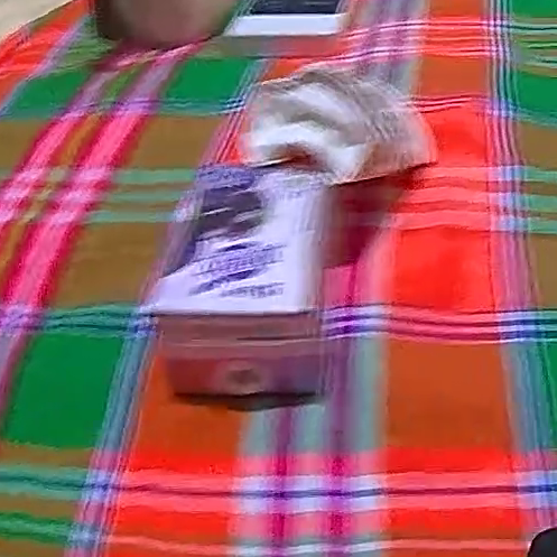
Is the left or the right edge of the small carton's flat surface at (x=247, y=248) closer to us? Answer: The right edge
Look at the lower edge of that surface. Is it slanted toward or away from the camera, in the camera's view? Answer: Toward the camera
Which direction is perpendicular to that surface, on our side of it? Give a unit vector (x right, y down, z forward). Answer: x=-0.13, y=-0.73, z=-0.67
